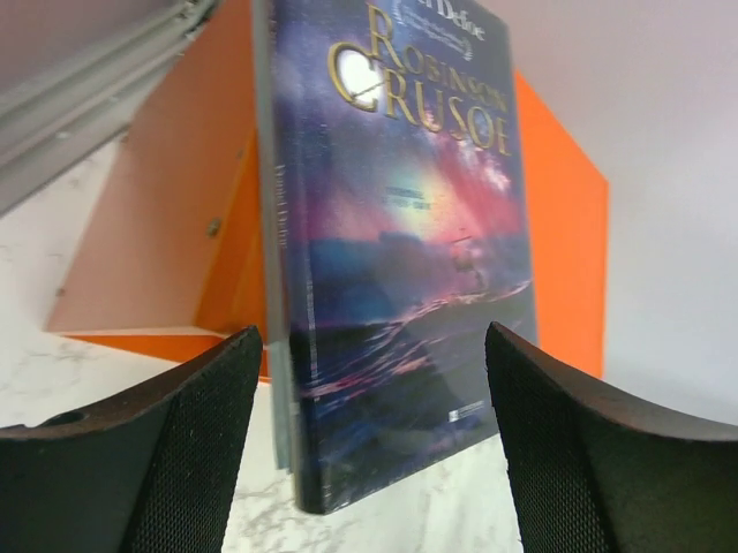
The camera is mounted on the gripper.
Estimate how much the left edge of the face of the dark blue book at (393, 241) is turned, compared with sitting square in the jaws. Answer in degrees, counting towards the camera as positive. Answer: 42
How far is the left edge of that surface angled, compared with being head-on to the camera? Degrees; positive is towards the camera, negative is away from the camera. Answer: 45
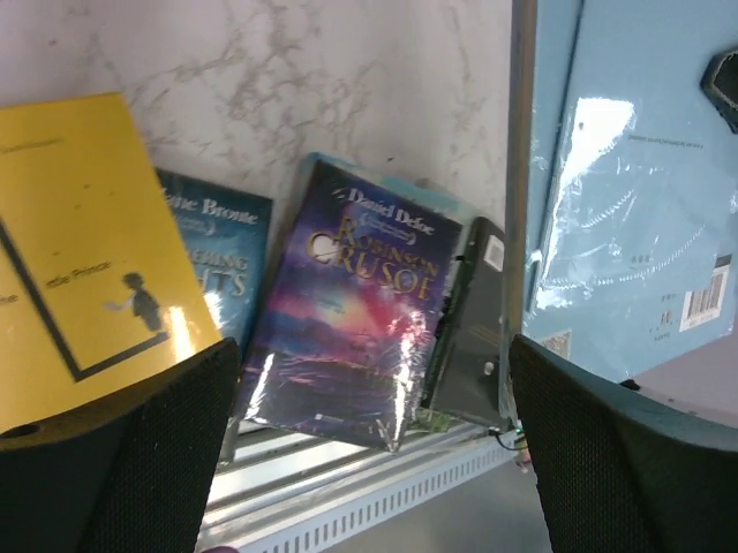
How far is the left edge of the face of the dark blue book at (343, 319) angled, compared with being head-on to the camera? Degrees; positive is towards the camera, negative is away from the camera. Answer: 20
